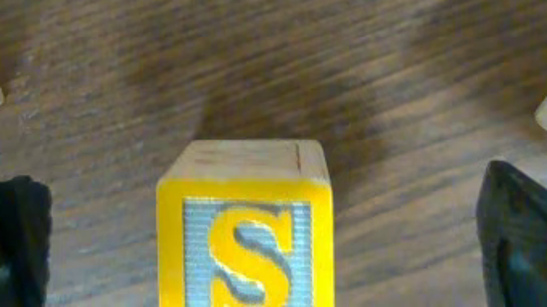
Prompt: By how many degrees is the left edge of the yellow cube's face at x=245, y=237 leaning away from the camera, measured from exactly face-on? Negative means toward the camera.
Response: 8

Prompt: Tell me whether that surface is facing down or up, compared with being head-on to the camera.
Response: down

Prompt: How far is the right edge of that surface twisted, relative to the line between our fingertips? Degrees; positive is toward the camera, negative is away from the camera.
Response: 8

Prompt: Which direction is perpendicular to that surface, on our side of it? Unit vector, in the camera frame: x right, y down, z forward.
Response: [-0.08, 0.23, -0.97]

